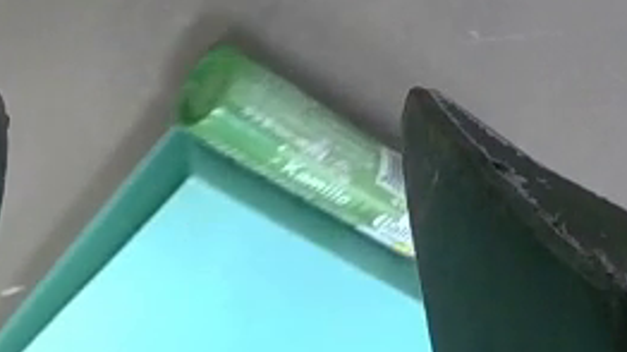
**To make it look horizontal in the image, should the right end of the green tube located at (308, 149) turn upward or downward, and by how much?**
Turn it 35° upward

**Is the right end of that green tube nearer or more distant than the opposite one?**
More distant

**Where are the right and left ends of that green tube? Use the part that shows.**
(428, 231) and (193, 70)

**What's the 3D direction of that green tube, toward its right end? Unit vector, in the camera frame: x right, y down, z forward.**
x=0.72, y=0.48, z=0.50

